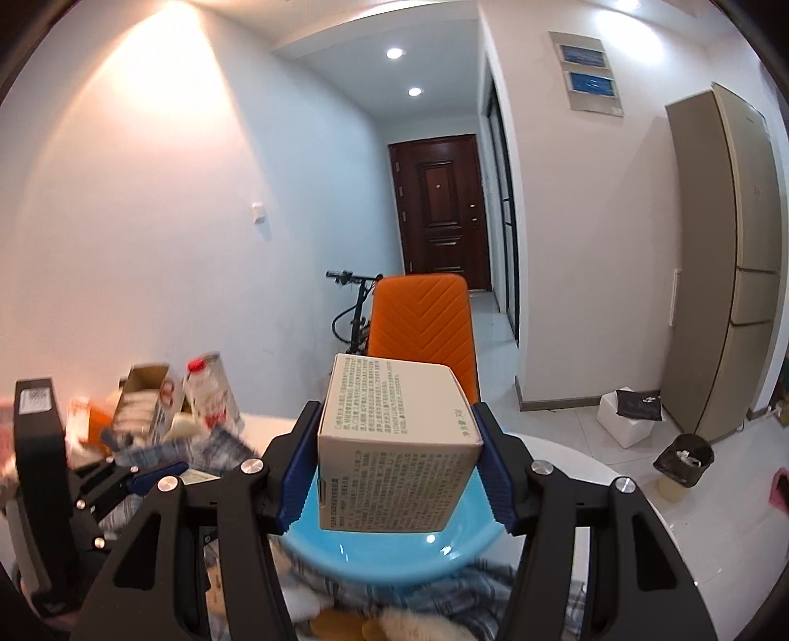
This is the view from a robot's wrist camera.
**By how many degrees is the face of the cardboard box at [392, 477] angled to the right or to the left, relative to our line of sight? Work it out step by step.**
Normal (right, down, forward): [0.08, 0.35, -0.93]
Result: 6 deg right

